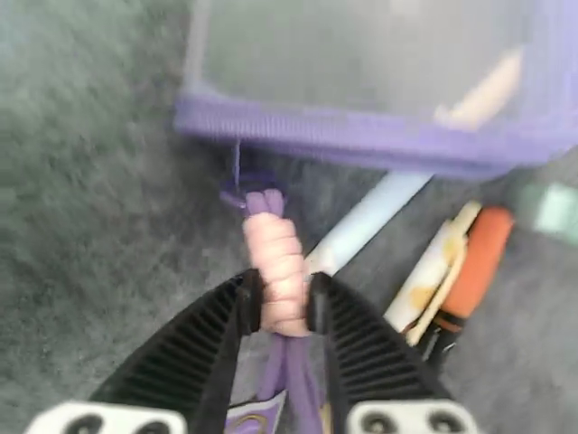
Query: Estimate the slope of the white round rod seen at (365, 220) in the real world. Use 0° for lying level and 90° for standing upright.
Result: 4°
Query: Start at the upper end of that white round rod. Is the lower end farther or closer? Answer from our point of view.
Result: closer
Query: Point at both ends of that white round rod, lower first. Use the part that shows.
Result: (311, 274) and (421, 163)
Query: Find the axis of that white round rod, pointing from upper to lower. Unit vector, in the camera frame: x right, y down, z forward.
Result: [-0.71, 0.70, -0.08]
